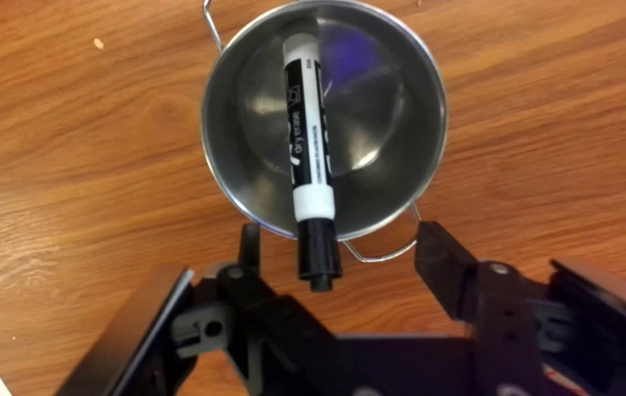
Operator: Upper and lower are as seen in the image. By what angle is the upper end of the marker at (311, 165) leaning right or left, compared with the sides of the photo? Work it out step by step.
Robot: Ends: upper (300, 33); lower (321, 292)
Result: 4° left
